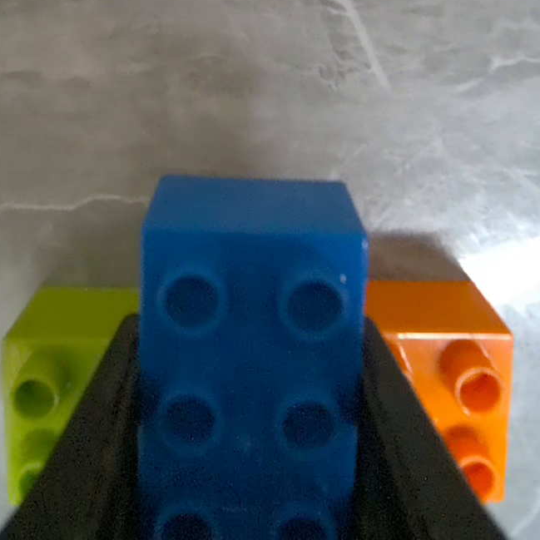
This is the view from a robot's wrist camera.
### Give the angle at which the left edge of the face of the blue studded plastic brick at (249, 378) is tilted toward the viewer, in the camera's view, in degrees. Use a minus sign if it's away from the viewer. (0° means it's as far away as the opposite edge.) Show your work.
Normal (right, down, forward): [0.07, 0.34, -0.94]
Result: 2

